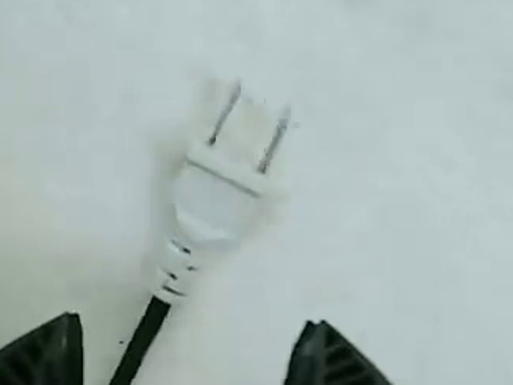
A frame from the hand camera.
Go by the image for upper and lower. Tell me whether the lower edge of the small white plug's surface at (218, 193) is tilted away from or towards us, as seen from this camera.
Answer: Away.
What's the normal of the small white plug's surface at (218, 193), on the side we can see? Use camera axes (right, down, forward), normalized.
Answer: (0.02, 0.15, -0.99)
